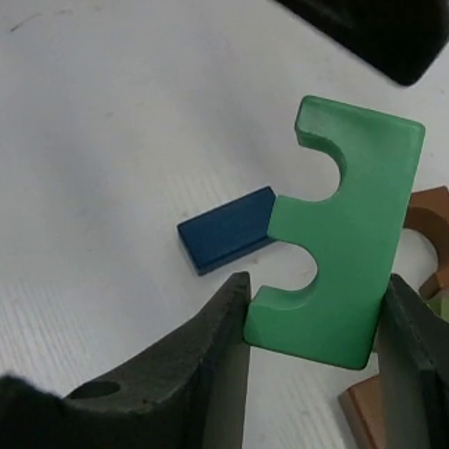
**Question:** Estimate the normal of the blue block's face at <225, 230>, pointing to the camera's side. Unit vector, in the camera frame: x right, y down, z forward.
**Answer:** [0.03, -0.41, -0.91]

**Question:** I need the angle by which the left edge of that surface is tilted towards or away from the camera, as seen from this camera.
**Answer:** 2 deg towards the camera.

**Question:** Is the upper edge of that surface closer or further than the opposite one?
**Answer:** Further.

